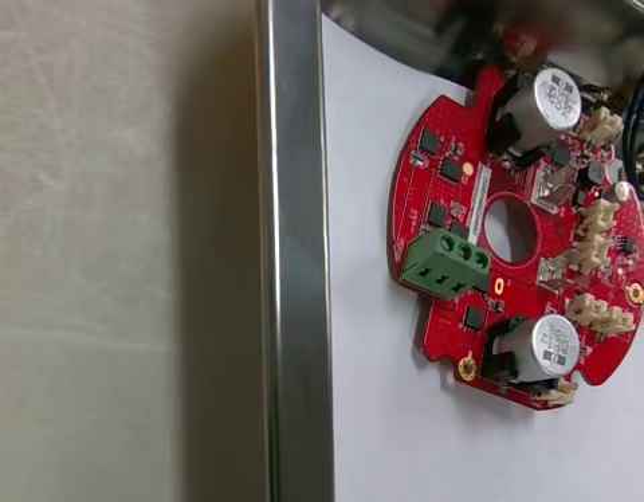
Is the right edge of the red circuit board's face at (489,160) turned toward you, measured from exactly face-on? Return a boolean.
False

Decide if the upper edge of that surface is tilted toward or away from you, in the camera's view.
Away

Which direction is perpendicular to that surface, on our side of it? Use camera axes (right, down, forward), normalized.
[0.32, -0.27, -0.91]

